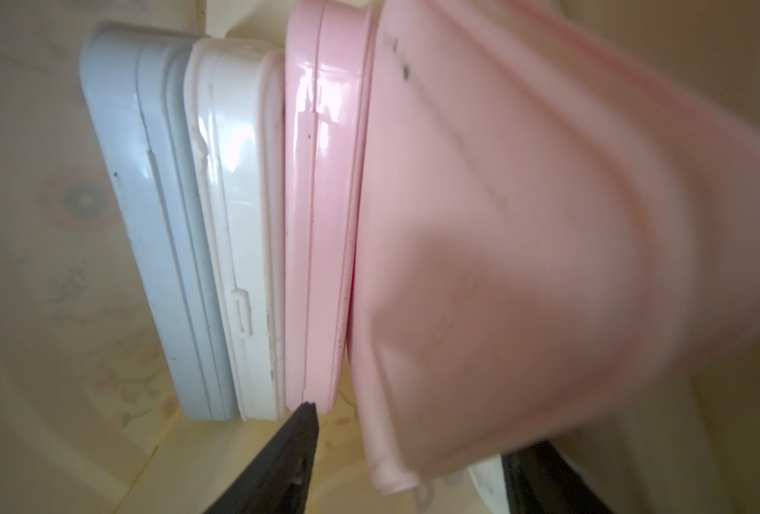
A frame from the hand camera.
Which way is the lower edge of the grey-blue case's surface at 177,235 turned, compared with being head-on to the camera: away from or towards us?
away
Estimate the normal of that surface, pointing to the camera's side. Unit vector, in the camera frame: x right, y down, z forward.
x=-0.03, y=0.48, z=-0.88
